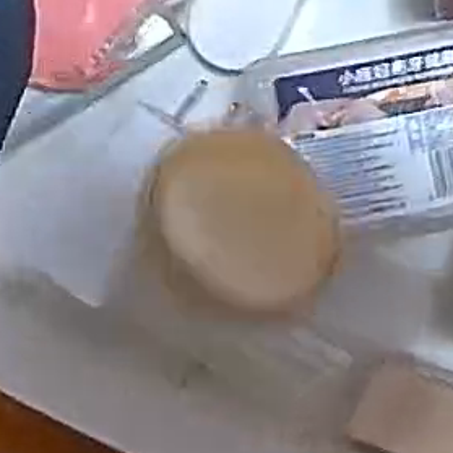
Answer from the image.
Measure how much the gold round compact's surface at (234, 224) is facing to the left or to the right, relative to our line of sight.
7° left

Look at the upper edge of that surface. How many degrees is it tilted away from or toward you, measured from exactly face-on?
1° toward

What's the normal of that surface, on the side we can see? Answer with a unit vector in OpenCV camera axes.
[-0.12, 0.02, -0.99]

